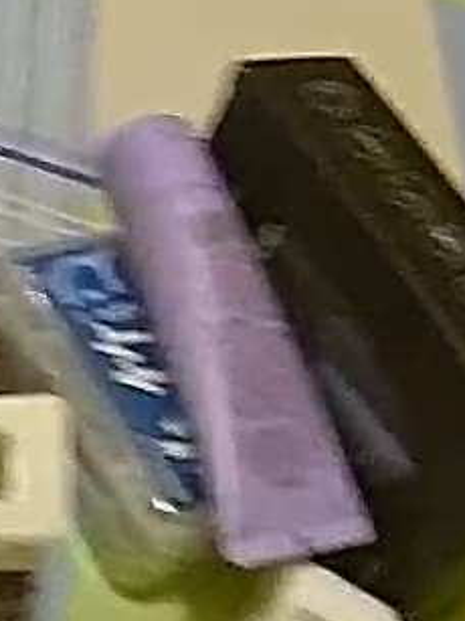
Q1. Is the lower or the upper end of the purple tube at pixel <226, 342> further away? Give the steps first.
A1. Ends: lower <302, 570>; upper <139, 118>
Axis, upper to lower (right, down, forward): x=0.35, y=0.89, z=-0.28
Result: the upper end

